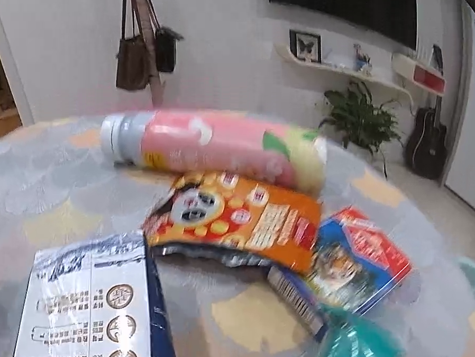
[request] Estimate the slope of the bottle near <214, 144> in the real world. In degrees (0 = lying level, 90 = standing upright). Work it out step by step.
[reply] Ends: right <326, 166>; left <100, 136>
Axis, left to right (right, down, forward): [0.98, 0.14, -0.15]
Up: [0.10, -0.84, -0.54]
Result: 3 degrees
